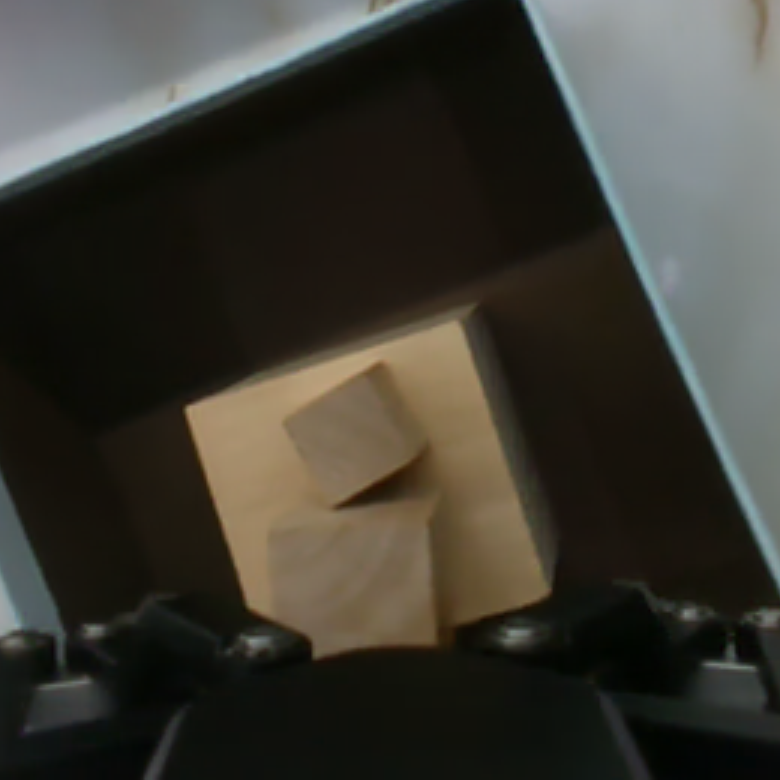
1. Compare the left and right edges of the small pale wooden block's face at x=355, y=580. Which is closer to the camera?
Right
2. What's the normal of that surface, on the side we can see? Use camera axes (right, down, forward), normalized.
(-0.13, -0.01, -0.99)
